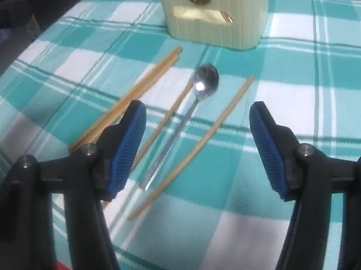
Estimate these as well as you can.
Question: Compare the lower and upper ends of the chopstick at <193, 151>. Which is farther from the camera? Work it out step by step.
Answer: Ends: lower <128, 220>; upper <253, 76>
Axis, upper to lower (right, down, forward): (-0.64, 0.72, -0.27)
Result: upper

